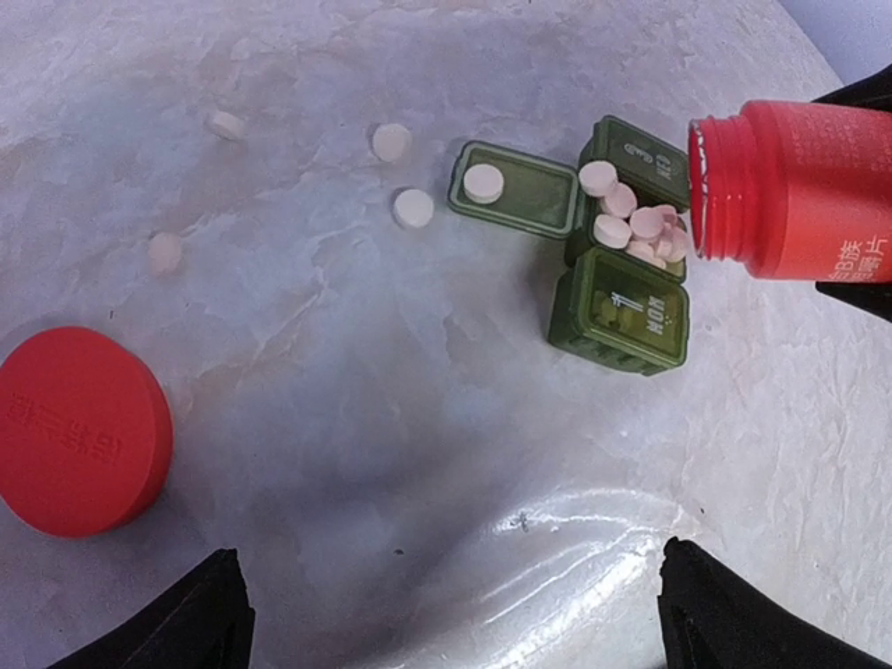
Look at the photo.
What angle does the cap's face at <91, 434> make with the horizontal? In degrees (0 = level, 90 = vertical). 3 degrees
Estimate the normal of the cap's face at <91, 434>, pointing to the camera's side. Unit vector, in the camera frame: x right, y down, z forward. x=0.33, y=-0.29, z=-0.90
